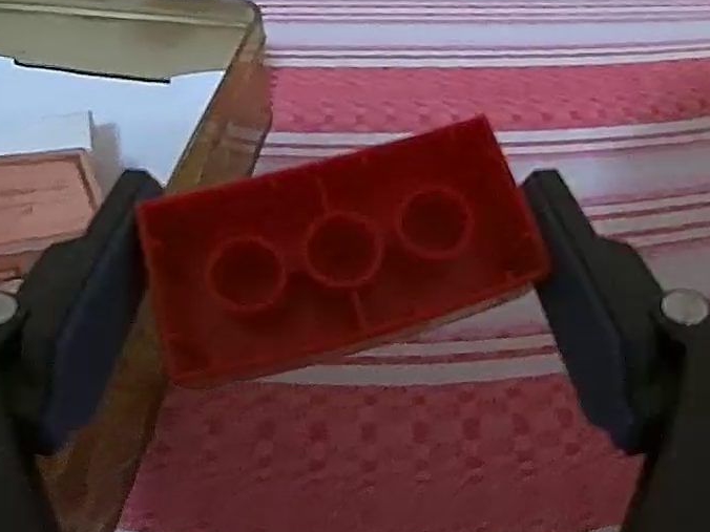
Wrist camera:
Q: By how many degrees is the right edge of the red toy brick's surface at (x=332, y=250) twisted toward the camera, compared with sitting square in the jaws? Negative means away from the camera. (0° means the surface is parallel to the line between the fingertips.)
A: -1
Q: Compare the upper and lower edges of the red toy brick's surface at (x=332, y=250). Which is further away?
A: Upper
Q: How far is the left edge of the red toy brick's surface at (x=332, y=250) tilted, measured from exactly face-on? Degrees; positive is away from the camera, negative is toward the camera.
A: -1
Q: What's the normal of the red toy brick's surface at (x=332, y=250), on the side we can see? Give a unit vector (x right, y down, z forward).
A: (0.05, -0.16, -0.99)
